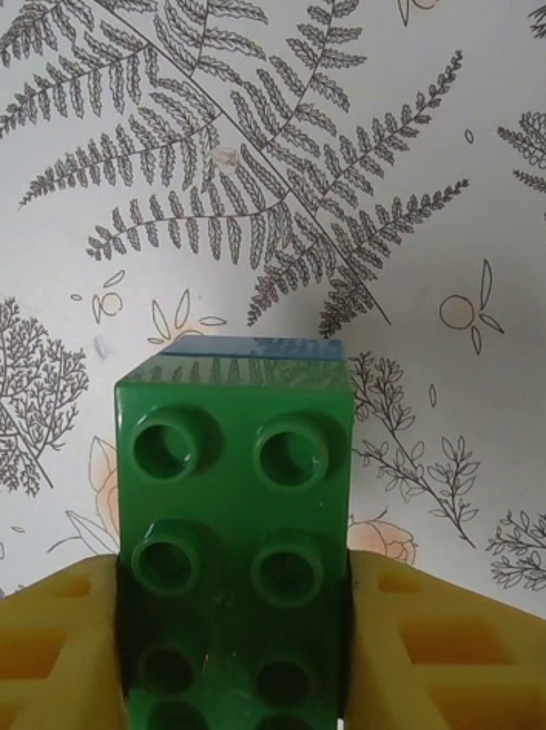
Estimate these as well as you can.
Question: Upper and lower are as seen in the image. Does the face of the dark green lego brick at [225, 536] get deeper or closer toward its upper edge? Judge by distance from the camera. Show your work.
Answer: Normal (right, down, forward): (-0.04, 0.17, -0.98)
Result: Closer

